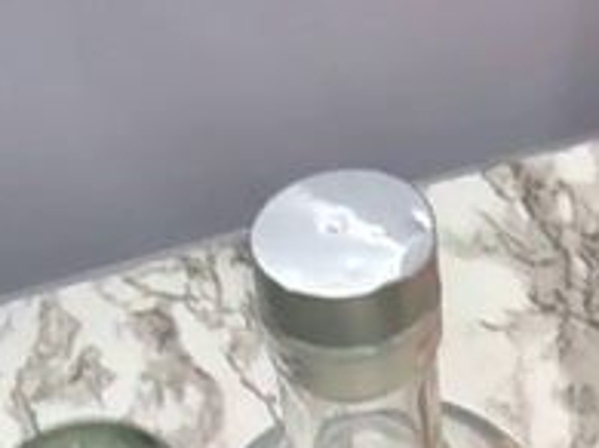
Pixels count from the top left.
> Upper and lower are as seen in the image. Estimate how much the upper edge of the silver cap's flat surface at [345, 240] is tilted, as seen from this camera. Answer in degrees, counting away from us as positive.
48
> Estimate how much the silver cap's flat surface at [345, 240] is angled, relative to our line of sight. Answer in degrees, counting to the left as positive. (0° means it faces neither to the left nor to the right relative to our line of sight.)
4
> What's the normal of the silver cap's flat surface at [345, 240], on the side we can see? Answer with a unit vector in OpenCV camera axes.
[-0.08, -0.75, -0.66]
